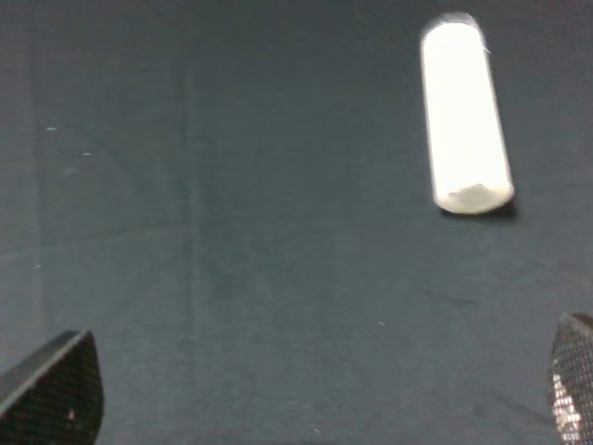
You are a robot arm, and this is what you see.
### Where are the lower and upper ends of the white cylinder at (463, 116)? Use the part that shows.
(477, 213) and (448, 13)

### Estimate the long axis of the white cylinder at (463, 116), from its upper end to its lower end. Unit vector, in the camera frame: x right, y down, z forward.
(-0.01, 0.89, -0.46)

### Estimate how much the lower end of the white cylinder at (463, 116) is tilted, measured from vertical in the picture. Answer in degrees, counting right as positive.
9

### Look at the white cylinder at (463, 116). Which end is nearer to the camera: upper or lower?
the lower end

